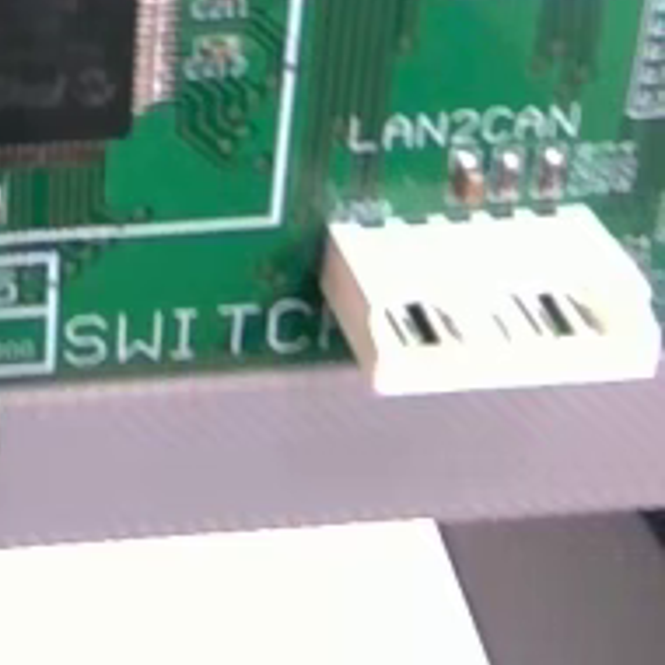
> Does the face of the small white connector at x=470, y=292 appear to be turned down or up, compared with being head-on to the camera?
up
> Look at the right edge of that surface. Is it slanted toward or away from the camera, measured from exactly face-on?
away
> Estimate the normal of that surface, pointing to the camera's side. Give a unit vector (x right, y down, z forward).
[0.29, -0.25, -0.92]
